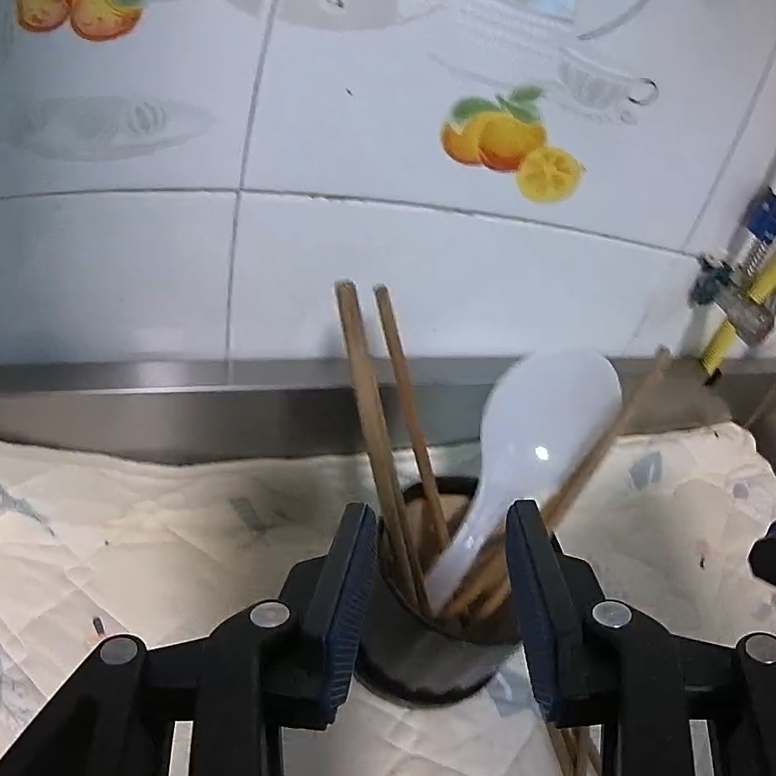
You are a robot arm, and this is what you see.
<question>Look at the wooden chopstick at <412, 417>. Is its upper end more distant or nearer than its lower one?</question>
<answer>Nearer</answer>
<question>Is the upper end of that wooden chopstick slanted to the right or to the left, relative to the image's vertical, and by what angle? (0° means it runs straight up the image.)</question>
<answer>14 degrees left</answer>
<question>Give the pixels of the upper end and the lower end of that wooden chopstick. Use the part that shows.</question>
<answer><380, 285> and <445, 549></answer>
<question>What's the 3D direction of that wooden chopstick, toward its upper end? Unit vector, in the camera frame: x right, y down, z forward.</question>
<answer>x=-0.24, y=-0.97, z=-0.10</answer>
